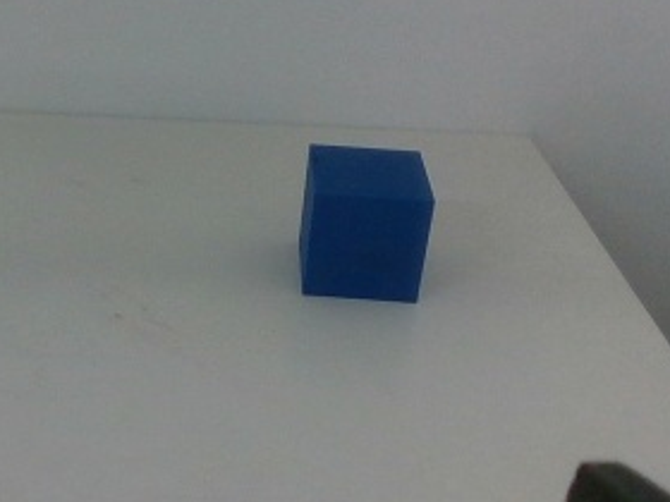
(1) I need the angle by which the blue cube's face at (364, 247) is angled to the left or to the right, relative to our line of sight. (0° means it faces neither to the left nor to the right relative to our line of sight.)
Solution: right by 3°
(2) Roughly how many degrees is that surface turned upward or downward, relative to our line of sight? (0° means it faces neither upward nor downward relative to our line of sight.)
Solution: down by 29°
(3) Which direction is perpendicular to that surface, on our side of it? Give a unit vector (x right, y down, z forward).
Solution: [0.03, 0.49, -0.87]
